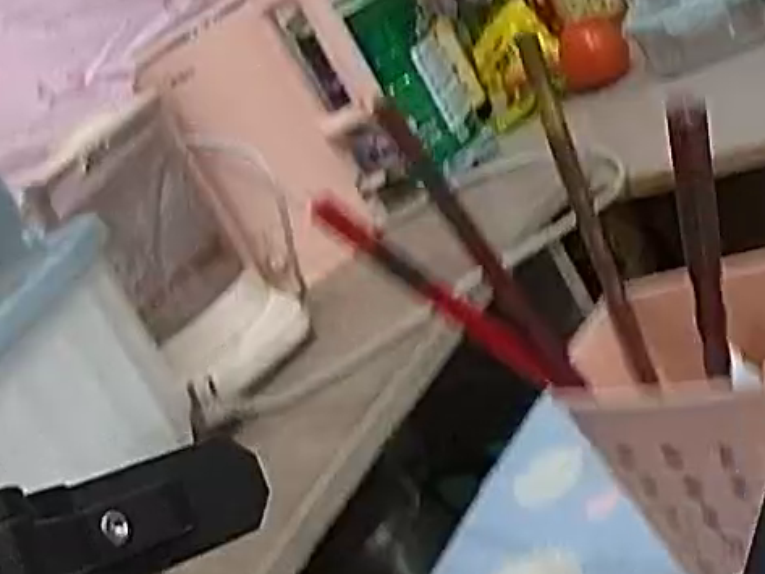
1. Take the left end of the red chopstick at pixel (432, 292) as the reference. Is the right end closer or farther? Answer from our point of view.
Farther.
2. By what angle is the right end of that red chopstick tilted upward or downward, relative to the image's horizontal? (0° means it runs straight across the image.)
Downward by 37°.
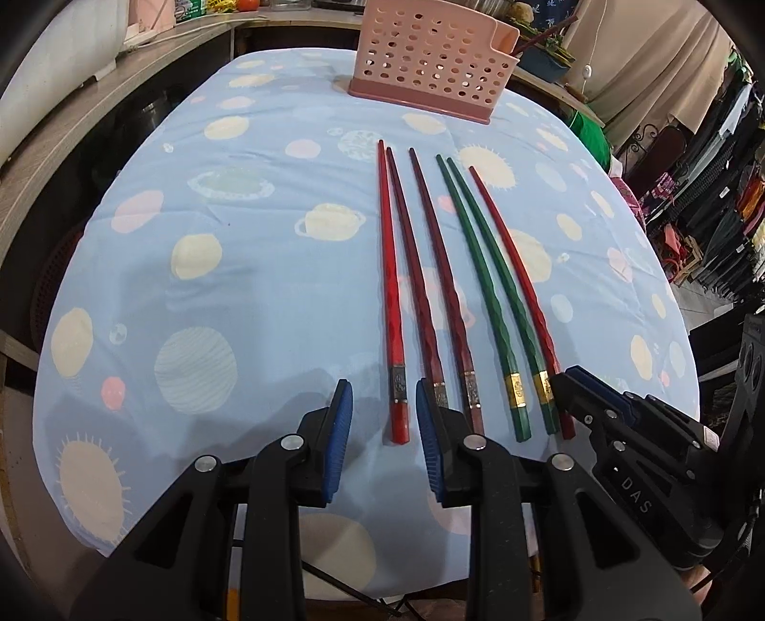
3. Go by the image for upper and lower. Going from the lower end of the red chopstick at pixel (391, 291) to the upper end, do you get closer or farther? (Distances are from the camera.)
Farther.
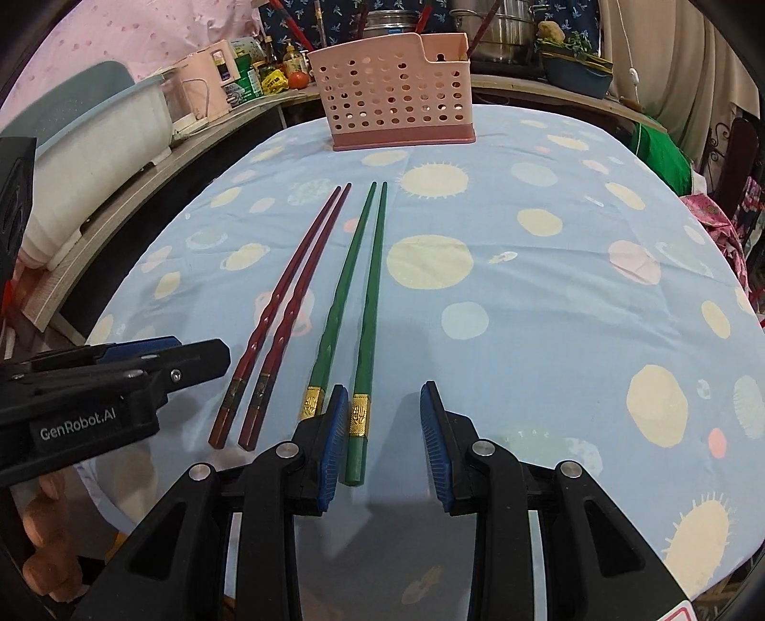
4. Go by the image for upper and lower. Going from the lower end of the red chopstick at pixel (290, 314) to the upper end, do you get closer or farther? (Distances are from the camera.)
Farther.
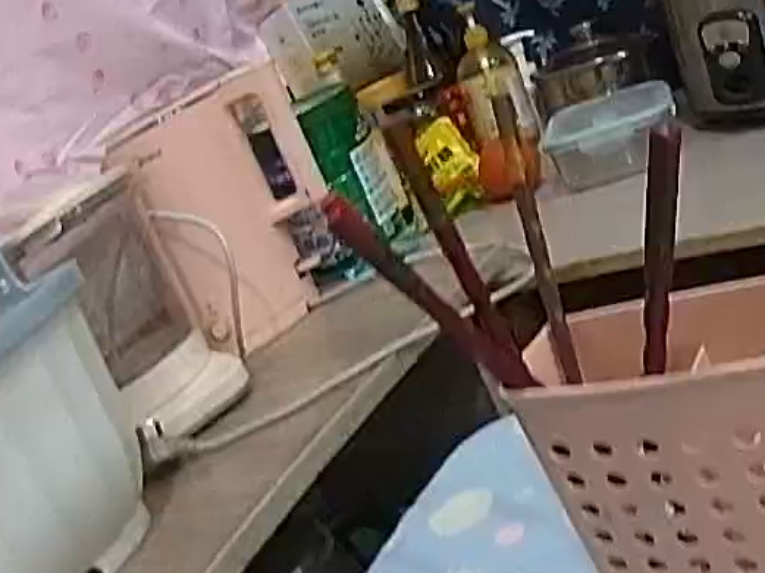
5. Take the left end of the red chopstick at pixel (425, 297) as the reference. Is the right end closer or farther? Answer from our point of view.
Farther.
